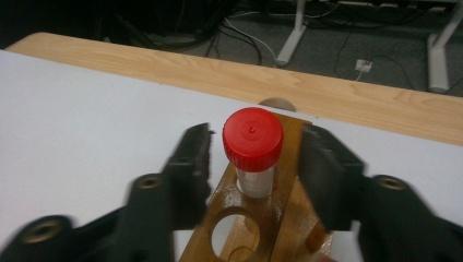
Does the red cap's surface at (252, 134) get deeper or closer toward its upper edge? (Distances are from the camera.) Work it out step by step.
Normal (right, down, forward): (-0.07, -0.51, -0.86)
Result: Deeper
